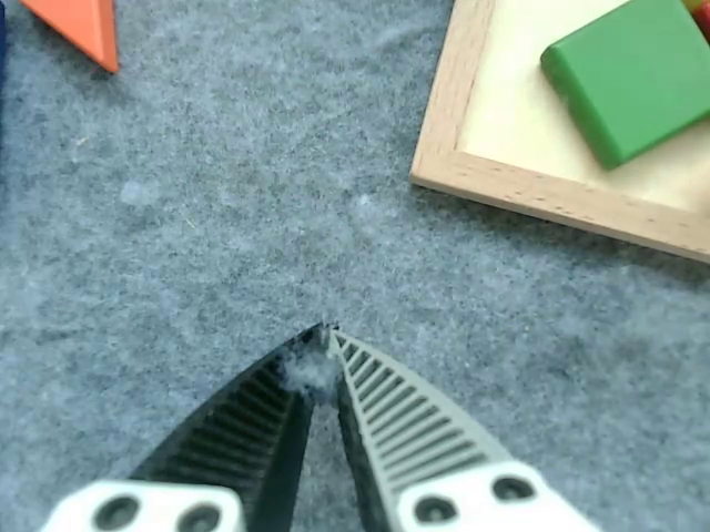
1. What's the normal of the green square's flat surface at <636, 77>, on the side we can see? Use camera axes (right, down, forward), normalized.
(-0.05, -0.07, -1.00)
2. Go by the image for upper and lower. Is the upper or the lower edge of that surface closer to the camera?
Lower
